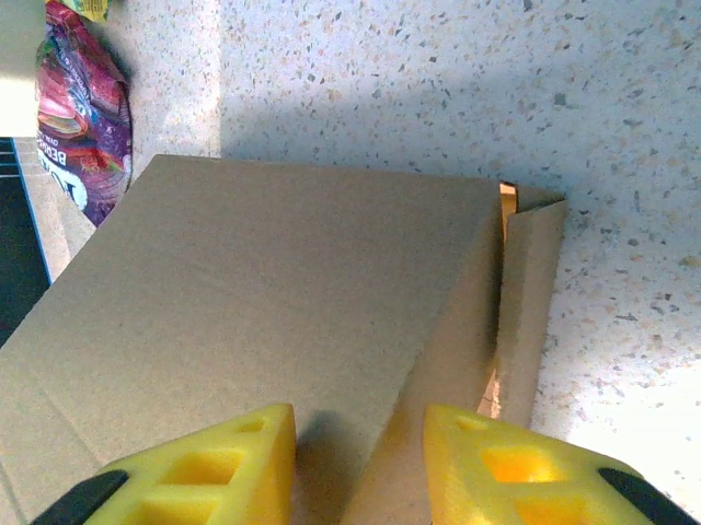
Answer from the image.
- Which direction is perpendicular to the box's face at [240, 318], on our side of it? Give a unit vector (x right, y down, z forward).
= [-0.48, -0.51, -0.72]
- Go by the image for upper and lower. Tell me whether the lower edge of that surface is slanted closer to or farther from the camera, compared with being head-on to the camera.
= closer to the camera
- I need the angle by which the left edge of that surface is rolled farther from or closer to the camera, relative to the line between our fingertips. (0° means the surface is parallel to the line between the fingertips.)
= 27 deg farther from the camera
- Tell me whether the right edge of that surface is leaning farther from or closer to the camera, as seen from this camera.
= closer to the camera
